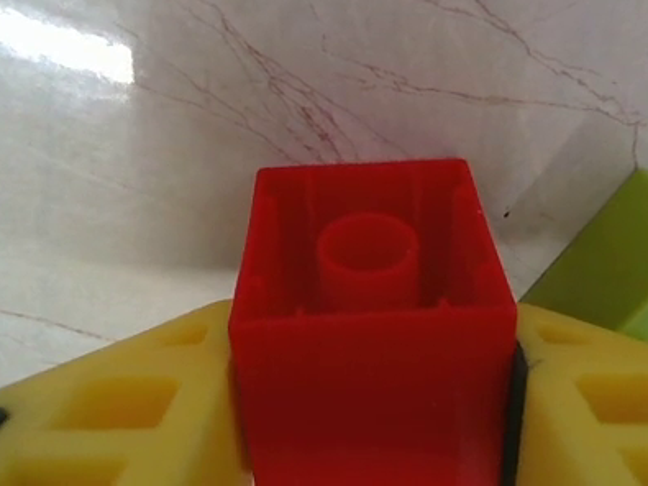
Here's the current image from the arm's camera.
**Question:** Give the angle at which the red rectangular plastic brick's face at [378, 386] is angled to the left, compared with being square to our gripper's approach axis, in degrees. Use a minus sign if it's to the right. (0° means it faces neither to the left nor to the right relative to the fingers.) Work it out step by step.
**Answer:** Normal (right, down, forward): (-0.01, 0.57, -0.82)
Fingers: (0.06, -0.63, 0.77)
Result: -3

